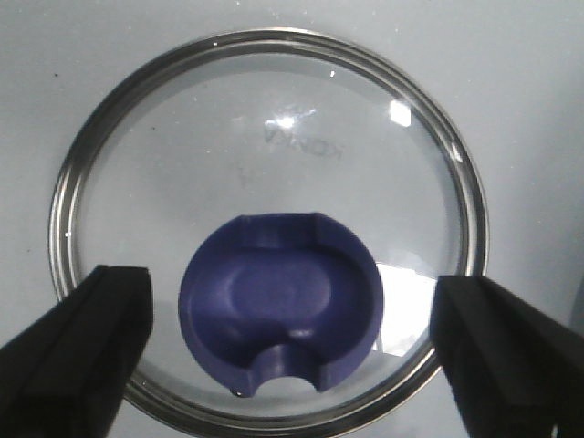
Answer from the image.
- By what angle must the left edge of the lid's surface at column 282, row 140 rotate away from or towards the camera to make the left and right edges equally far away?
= Turn it away from the camera by 2°
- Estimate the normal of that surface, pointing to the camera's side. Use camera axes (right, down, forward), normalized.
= x=0.06, y=0.23, z=-0.97
